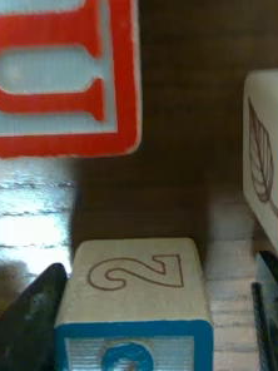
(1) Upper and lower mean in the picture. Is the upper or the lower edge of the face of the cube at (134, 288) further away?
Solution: Upper
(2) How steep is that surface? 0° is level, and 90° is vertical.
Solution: 90 degrees
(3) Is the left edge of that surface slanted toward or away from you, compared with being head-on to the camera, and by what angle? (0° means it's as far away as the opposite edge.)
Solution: Away by 4 degrees
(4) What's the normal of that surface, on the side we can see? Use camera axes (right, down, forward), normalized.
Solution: (-0.04, -0.93, -0.36)
